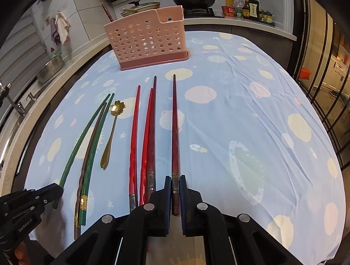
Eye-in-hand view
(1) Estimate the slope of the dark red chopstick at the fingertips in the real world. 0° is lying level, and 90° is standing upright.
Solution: 3°
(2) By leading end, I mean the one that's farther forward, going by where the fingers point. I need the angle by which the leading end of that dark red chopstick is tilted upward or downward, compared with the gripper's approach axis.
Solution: up by 41°
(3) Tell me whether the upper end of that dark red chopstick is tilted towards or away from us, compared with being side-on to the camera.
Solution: away
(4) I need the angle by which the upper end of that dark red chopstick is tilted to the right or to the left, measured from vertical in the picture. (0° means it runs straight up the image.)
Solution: left by 1°
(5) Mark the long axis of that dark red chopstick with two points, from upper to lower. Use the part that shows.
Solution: (x=174, y=74) and (x=176, y=215)
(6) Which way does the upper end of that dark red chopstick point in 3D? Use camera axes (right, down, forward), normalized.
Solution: (-0.01, -0.76, 0.64)
